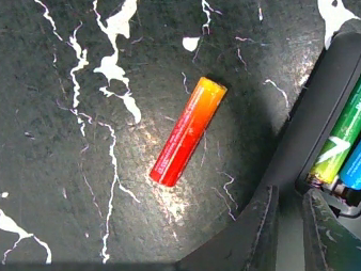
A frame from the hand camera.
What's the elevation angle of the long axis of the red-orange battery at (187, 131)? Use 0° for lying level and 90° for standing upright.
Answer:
3°.
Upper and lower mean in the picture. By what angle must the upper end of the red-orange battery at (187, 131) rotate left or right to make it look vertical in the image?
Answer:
Turn it left by 30°.
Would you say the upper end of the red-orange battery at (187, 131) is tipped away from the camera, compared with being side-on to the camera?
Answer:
No.
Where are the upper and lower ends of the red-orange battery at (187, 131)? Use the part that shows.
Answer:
(215, 82) and (158, 182)
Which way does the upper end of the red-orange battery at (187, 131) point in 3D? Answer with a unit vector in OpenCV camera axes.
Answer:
(0.47, -0.85, -0.25)
